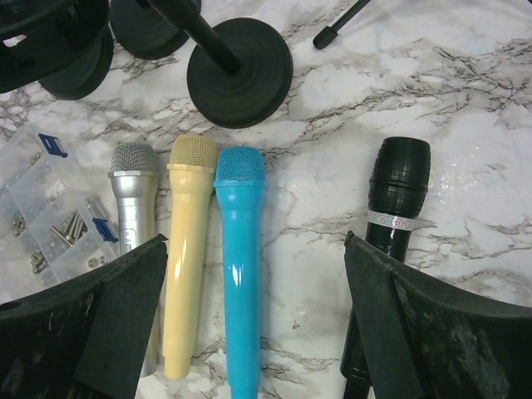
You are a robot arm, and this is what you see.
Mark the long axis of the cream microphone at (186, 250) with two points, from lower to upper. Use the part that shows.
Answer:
(175, 378) and (197, 135)
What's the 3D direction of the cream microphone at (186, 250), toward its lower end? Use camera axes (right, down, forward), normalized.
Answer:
x=-0.11, y=0.99, z=0.06
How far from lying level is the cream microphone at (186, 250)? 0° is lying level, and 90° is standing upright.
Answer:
5°
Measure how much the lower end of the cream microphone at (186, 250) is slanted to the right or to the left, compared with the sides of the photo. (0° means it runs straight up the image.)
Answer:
to the left by 5°
